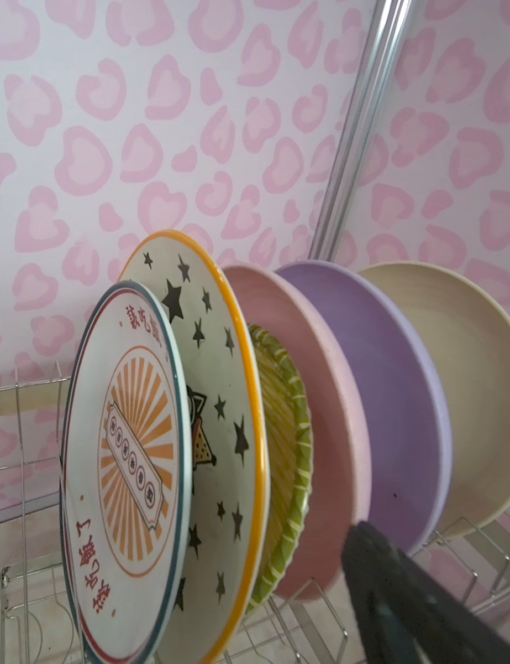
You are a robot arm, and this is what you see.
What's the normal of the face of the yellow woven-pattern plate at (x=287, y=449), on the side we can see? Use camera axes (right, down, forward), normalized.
[-0.42, -0.32, -0.85]

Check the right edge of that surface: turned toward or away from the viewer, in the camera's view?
Toward.

